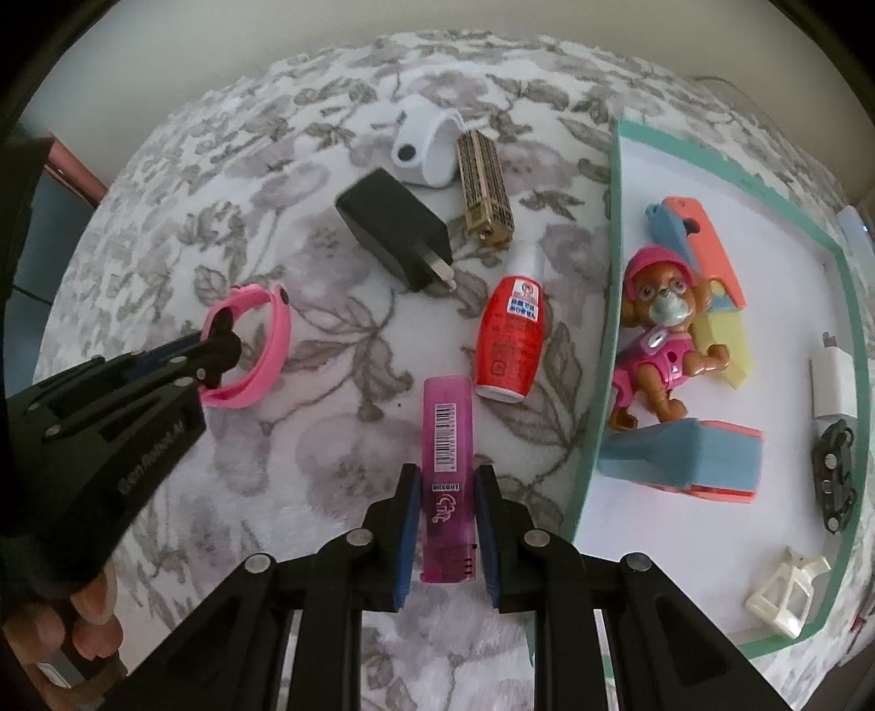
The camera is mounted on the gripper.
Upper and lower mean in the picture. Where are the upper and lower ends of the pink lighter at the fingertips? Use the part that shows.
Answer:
(445, 376) and (450, 582)
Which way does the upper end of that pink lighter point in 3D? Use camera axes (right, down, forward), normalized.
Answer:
(-0.01, -0.90, 0.44)
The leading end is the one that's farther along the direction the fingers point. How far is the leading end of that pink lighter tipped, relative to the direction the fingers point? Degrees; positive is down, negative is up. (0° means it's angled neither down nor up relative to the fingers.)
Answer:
-54
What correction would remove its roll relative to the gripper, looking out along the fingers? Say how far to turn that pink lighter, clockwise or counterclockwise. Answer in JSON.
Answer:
{"turn": "clockwise", "degrees": 2}
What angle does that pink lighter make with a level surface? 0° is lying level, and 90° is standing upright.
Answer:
9 degrees
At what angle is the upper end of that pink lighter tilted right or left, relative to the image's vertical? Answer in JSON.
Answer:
{"direction": "left", "degrees": 1}
